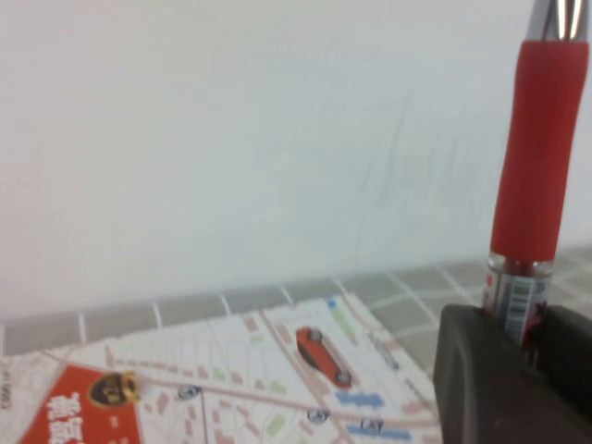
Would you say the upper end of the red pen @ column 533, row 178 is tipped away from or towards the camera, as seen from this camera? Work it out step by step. Ends: upper column 562, row 0; lower column 506, row 343
Axis, lower to upper (right, down, forward): [0.04, -0.96, -0.28]
Result: Towards
